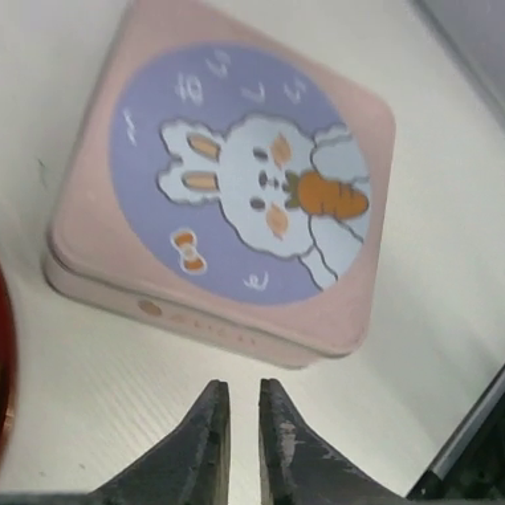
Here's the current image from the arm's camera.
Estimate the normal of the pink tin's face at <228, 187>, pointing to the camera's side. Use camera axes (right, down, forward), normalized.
(0.39, -0.31, -0.87)
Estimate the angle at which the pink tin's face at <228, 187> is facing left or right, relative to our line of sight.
right by 23 degrees
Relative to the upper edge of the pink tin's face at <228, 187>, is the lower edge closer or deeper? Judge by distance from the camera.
closer
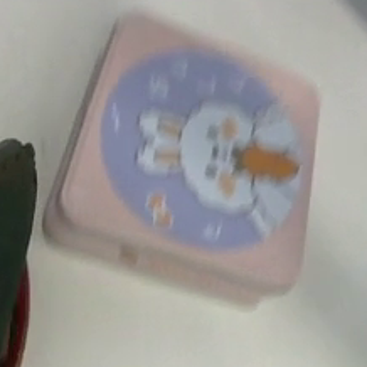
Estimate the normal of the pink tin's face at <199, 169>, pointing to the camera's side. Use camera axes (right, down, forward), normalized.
(0.35, -0.35, -0.87)
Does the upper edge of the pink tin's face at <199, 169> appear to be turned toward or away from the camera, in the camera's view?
away
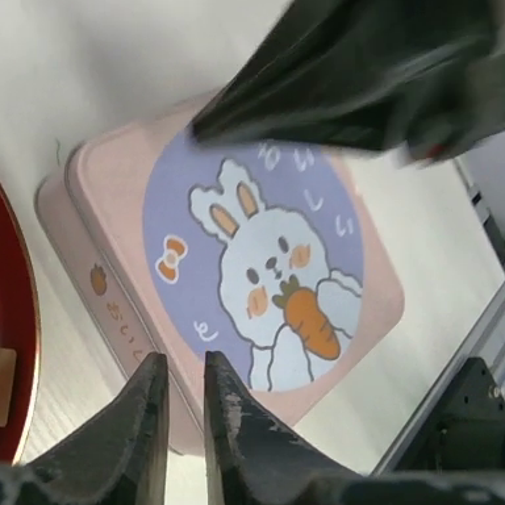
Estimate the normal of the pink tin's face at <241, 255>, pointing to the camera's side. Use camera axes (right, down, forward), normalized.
(0.62, -0.19, -0.76)
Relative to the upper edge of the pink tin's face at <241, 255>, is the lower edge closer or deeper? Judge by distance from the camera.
closer
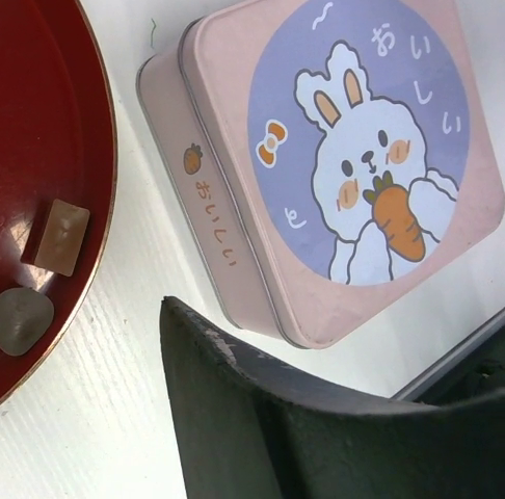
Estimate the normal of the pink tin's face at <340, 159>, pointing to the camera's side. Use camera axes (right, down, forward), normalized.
(0.62, 0.04, -0.78)
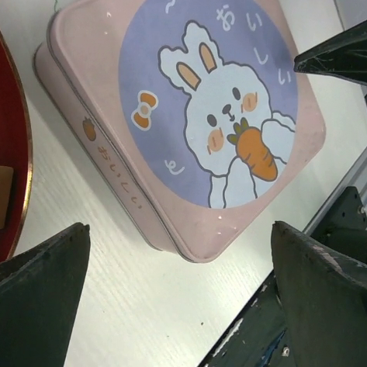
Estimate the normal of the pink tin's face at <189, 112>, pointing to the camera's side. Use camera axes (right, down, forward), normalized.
(0.56, 0.00, -0.83)
